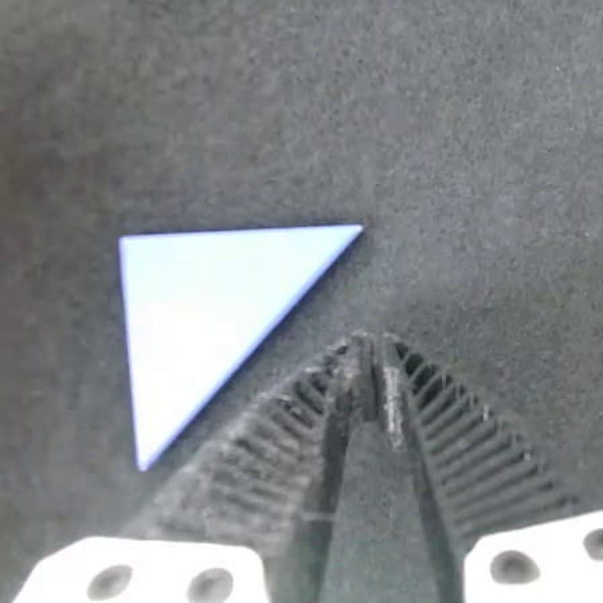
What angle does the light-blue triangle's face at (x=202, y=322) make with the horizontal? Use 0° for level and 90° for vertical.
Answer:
5°
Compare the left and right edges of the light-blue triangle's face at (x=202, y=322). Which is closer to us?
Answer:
Right
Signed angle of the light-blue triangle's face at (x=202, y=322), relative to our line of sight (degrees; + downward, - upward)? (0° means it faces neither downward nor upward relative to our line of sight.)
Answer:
4
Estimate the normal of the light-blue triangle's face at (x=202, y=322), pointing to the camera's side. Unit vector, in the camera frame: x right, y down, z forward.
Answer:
x=-0.15, y=0.04, z=-0.99
